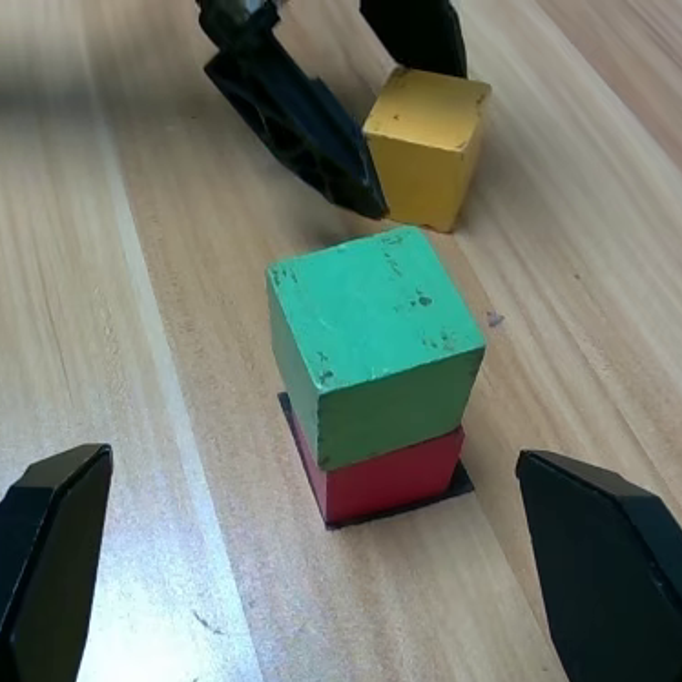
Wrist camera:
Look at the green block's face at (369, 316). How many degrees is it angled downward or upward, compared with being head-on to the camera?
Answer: Upward by 38°
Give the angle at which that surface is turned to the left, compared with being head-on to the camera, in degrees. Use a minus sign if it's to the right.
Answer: -3
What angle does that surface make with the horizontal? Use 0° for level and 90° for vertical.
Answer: 2°
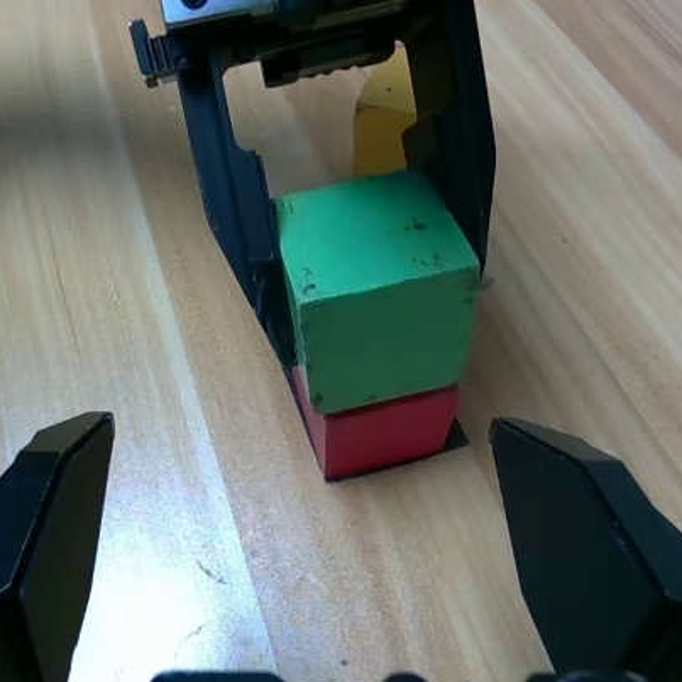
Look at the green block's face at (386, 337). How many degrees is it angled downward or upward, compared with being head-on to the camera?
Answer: Downward by 47°
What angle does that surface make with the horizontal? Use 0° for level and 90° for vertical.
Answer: 81°
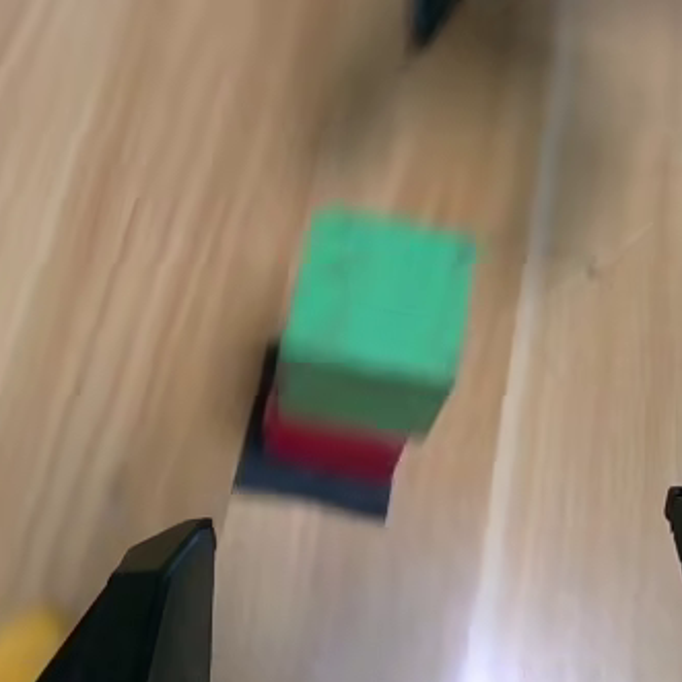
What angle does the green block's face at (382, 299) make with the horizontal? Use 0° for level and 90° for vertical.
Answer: 1°
